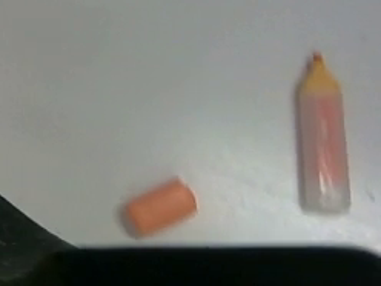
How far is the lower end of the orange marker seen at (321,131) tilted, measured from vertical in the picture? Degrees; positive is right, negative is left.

4

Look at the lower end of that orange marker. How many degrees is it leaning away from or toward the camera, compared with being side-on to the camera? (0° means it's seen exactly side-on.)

18 degrees toward.

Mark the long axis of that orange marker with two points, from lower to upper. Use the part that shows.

(327,212) and (315,53)

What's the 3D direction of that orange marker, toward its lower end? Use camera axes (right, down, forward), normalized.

(-0.03, 0.96, -0.28)

